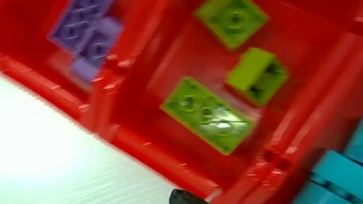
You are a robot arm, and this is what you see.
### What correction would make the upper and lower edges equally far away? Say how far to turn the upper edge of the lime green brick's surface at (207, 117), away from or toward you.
Turn it toward me by 2°

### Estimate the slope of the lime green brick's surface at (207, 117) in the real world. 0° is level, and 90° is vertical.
1°

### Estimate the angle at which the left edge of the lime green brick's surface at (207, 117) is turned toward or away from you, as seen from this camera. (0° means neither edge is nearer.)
0°

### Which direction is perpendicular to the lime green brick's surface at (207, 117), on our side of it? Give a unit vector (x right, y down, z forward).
(-0.07, -0.08, -0.99)

